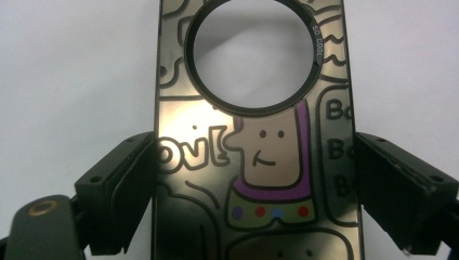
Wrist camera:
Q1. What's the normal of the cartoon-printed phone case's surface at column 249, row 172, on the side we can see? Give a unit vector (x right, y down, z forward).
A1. (0.01, -0.12, -0.99)

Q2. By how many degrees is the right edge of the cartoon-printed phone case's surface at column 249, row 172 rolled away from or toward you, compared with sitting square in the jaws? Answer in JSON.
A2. {"direction": "away", "degrees": 1}

